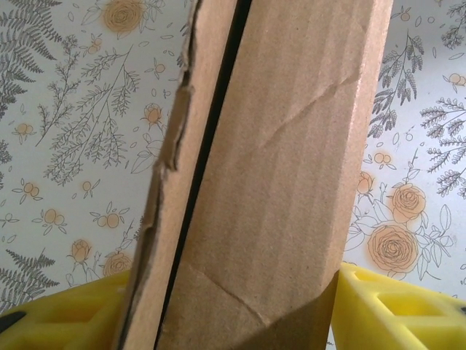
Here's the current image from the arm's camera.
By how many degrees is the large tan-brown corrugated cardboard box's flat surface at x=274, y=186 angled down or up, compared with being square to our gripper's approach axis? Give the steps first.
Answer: Normal (right, down, forward): [-0.09, -0.16, -0.98]
Fingers: [0.01, -0.43, 0.90]
Result: 35 deg up
